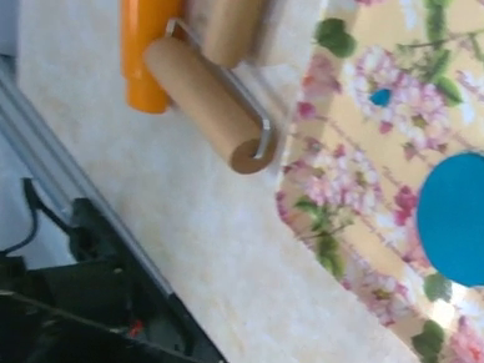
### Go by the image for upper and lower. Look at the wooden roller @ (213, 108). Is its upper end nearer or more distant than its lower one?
More distant

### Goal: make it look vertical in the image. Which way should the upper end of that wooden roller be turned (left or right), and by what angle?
Turn it right by 39°

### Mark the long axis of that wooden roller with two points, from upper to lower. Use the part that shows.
(157, 39) and (261, 169)

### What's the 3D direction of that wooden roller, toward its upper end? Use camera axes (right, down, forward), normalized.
x=-0.45, y=-0.65, z=0.61

